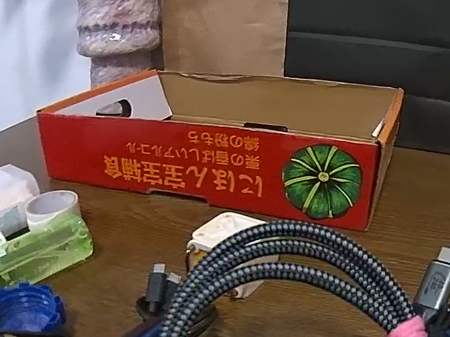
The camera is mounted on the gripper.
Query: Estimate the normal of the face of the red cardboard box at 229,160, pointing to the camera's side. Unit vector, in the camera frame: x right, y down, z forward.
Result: (-0.41, 0.39, -0.83)
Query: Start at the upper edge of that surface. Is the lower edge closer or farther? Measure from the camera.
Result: Farther.
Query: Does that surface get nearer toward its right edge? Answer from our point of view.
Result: Yes.
